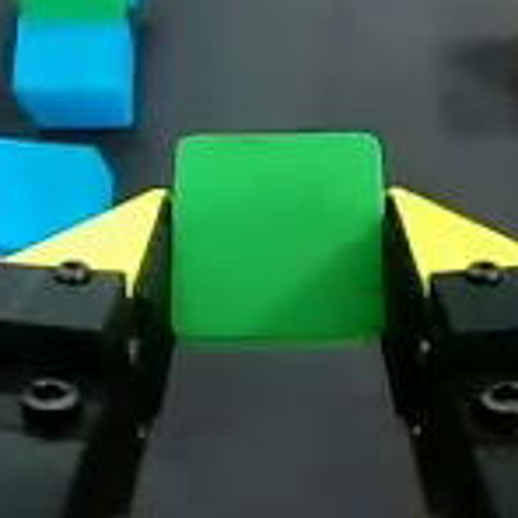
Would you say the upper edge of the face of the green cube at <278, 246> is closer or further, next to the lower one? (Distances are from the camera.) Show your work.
Normal (right, down, forward): x=-0.03, y=-0.17, z=-0.98
Result: Further

